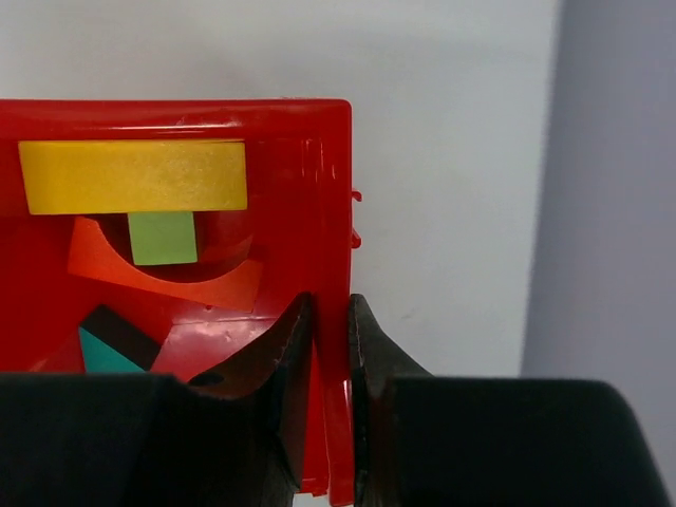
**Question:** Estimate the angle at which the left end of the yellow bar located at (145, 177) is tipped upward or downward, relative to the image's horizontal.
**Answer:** 0 deg.

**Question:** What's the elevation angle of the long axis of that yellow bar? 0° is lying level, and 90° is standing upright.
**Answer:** 21 deg.

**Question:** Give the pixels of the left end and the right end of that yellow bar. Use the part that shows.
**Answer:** (22, 176) and (245, 178)

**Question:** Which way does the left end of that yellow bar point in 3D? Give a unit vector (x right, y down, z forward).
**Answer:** [-0.99, 0.01, -0.11]

